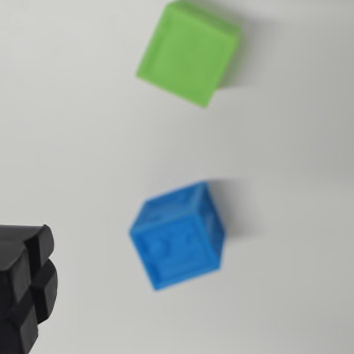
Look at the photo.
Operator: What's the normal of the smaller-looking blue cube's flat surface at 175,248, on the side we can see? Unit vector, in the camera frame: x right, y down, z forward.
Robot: x=-0.11, y=0.34, z=-0.93
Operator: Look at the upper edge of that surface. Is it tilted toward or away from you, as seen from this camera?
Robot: Toward me.
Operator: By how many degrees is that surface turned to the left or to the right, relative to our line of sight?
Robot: 7 deg to the left.
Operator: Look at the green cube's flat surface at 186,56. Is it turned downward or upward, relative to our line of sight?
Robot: Downward.
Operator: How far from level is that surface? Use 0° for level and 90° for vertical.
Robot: 2 deg.
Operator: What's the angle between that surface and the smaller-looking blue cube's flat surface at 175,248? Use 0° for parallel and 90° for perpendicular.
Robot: 4 deg.
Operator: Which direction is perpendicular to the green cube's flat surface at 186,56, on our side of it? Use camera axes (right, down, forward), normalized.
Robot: x=-0.14, y=0.41, z=-0.90
